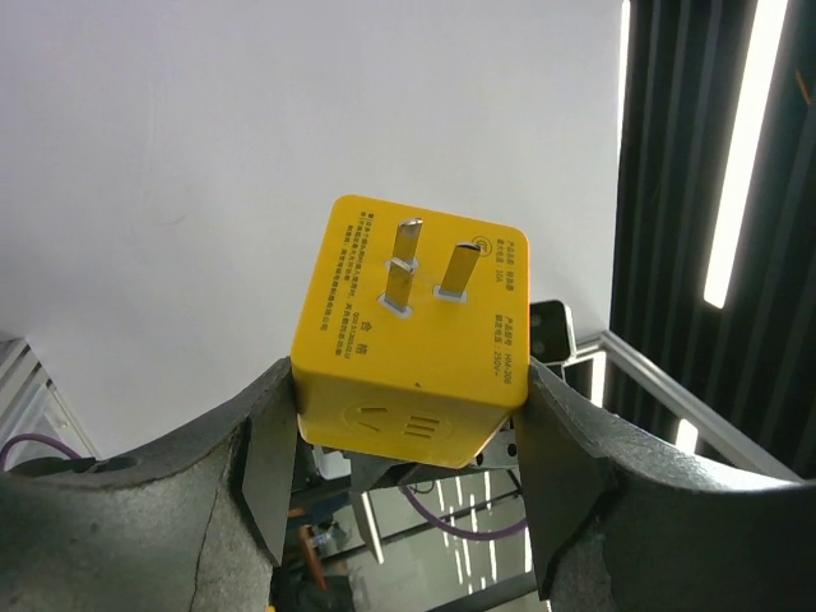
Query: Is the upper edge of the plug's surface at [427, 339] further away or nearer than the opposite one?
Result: Further away.
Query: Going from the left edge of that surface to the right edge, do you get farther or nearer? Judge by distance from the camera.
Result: Farther.
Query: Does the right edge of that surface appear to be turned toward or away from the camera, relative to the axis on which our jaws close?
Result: Away.
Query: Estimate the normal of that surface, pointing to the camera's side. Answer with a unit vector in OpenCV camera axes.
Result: (0.15, -0.53, -0.83)
